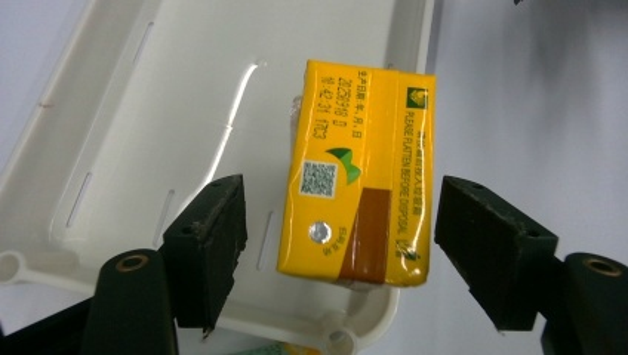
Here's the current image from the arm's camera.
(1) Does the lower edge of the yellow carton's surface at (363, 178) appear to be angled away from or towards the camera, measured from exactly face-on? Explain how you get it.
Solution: Normal (right, down, forward): (0.00, -0.27, -0.96)
Result: towards
